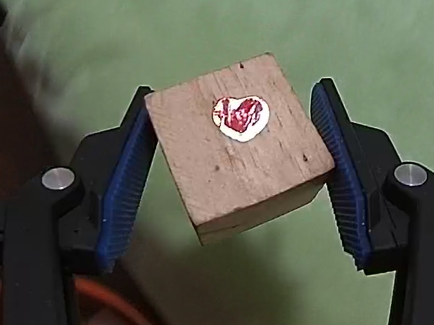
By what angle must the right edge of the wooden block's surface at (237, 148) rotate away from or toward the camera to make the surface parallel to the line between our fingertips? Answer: Turn it 1 degree toward the camera.
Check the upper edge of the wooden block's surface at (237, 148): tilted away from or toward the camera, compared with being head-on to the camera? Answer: Away from the camera.
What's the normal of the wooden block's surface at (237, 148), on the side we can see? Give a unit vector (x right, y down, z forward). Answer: (-0.01, -0.44, -0.90)
